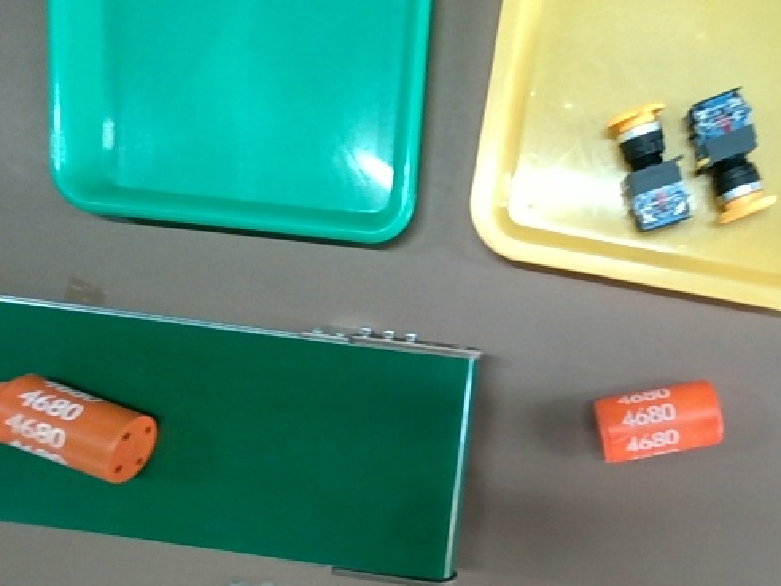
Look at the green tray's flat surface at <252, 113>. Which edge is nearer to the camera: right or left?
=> The right edge.
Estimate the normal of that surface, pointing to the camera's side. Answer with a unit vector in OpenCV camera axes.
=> (-0.24, 0.01, -0.97)
